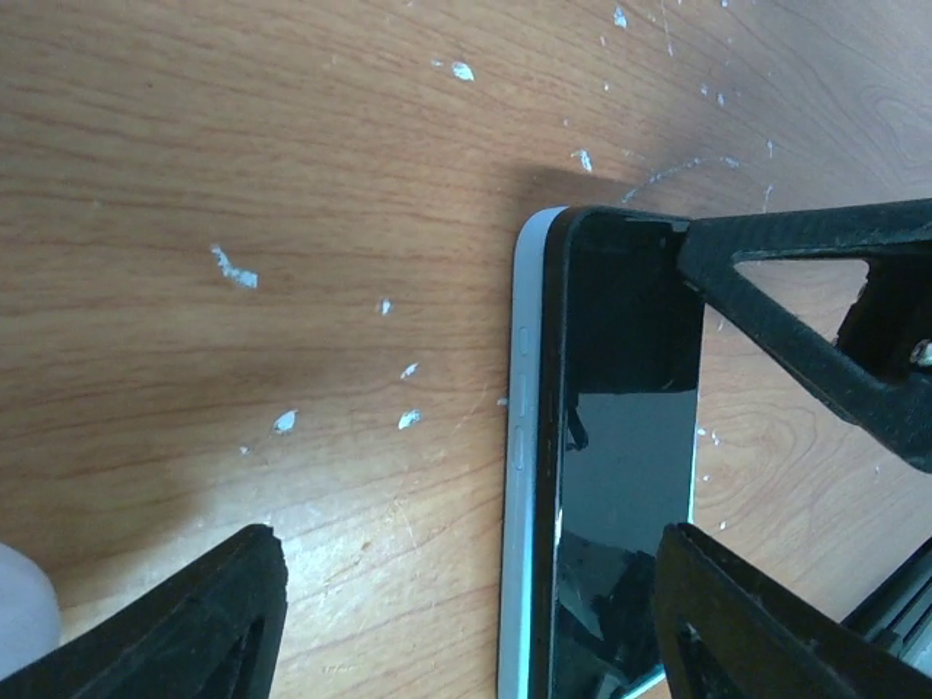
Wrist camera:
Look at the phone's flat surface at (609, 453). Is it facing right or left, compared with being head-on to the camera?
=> Right.
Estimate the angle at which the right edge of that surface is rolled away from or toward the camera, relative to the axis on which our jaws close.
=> Away by 40 degrees.
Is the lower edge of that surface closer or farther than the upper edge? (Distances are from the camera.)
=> Farther.
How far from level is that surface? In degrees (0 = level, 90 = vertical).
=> 1 degree.
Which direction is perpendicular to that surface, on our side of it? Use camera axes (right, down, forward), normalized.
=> (0.63, 0.11, -0.77)
